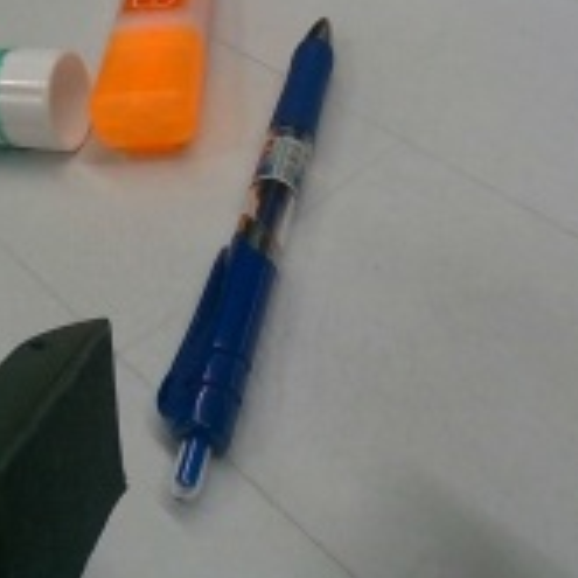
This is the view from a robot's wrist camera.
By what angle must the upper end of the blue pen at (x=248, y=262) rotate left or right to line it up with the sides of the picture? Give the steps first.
Ends: upper (x=327, y=20); lower (x=172, y=496)
Result: turn it 18 deg left
